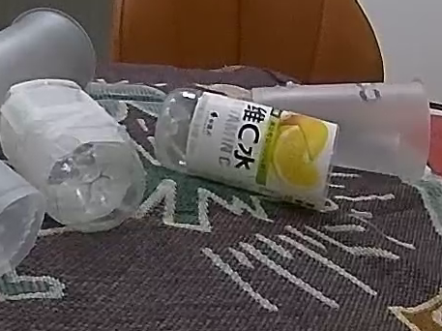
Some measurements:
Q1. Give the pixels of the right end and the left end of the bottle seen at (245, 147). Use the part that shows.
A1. (333, 174) and (157, 121)

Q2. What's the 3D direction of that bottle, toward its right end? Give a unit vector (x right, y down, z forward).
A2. (0.95, 0.27, -0.17)

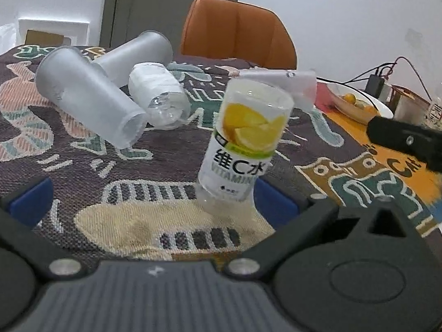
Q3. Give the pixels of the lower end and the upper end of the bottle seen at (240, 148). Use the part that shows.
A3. (210, 213) and (267, 82)

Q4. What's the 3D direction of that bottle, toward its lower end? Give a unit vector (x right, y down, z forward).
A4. (-0.34, 0.79, 0.51)

